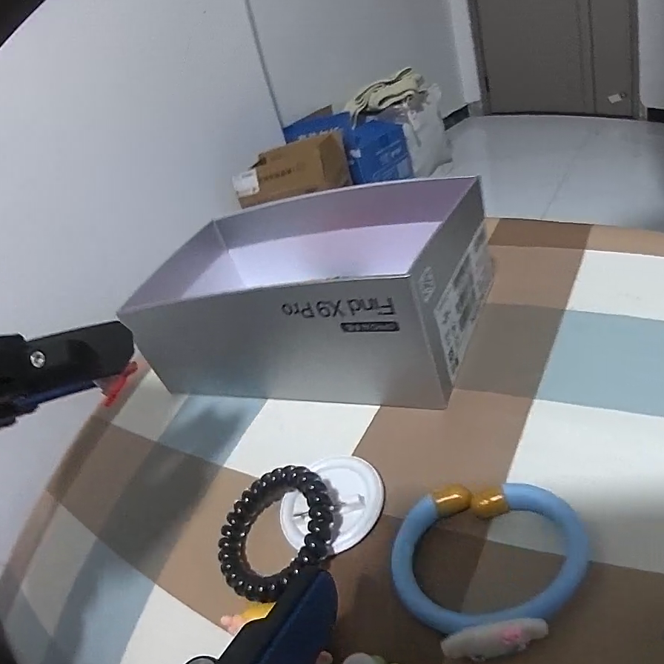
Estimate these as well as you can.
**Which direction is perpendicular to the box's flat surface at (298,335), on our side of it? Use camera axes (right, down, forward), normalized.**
x=-0.42, y=0.64, z=-0.64

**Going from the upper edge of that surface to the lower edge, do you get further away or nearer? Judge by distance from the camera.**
Further away

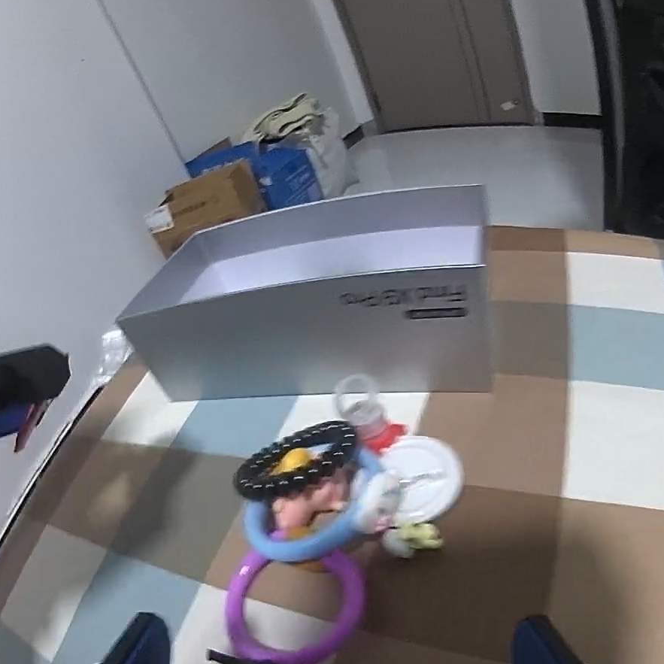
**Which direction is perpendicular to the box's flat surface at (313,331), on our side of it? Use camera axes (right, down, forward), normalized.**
x=-0.26, y=0.62, z=-0.75

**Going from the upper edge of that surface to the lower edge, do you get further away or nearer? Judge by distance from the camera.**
Further away

